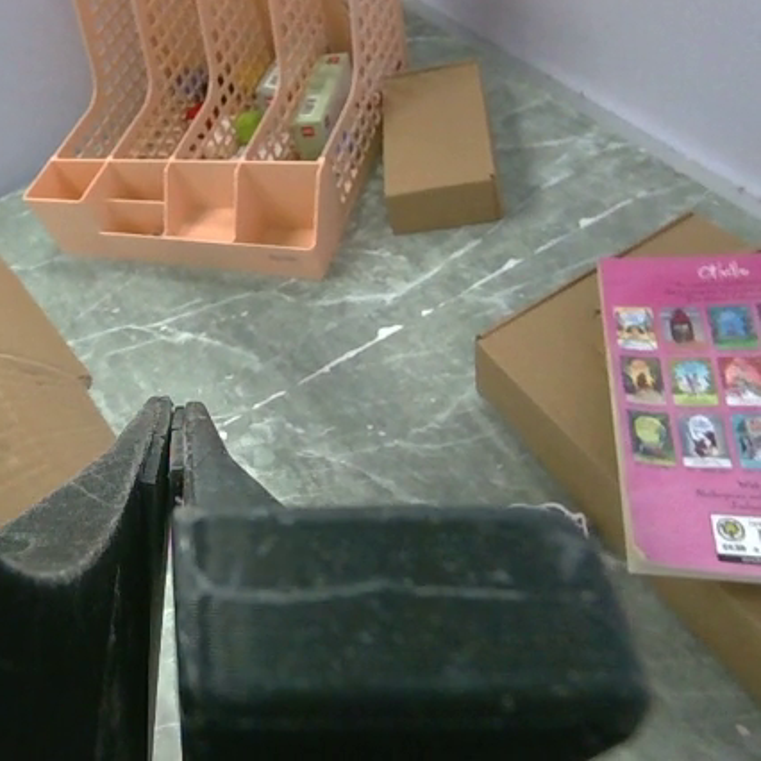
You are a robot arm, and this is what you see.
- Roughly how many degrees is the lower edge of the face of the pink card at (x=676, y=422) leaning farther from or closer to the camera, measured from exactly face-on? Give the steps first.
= Normal (right, down, forward): x=-0.13, y=-0.54, z=-0.83
Result: Closer by 30 deg
